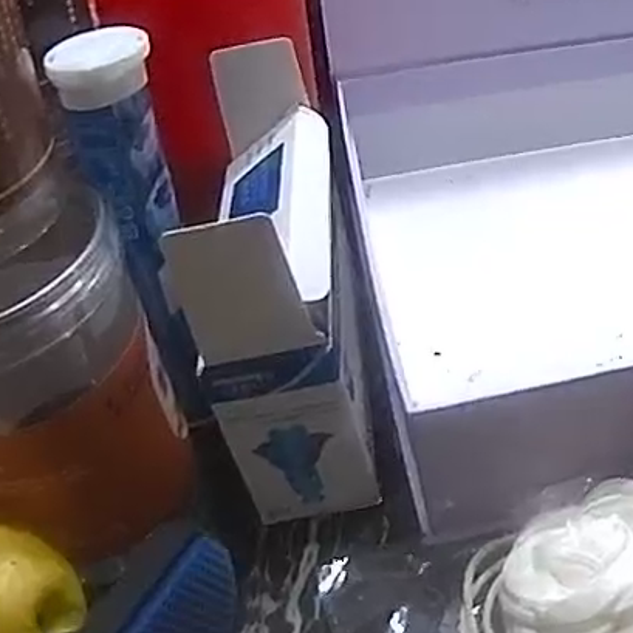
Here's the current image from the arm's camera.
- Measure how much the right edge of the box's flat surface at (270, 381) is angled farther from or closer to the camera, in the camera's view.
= 1 deg farther from the camera
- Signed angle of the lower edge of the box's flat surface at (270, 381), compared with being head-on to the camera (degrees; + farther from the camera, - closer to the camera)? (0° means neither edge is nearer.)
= 43
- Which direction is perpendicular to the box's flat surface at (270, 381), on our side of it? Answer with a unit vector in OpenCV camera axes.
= x=0.04, y=0.63, z=-0.78
